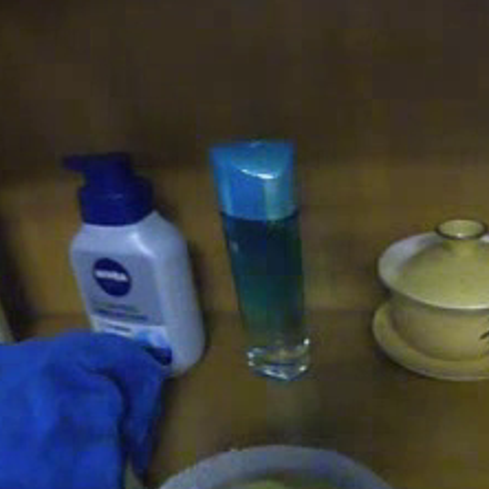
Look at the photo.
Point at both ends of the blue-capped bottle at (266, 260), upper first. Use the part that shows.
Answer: (249, 141) and (282, 380)
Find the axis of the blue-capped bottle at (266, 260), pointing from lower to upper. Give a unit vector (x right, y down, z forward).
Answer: [-0.12, -0.85, -0.52]
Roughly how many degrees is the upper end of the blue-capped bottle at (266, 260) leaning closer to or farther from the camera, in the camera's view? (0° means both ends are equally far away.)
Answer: closer by 34 degrees
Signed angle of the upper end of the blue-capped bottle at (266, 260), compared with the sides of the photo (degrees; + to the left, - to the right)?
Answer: 8
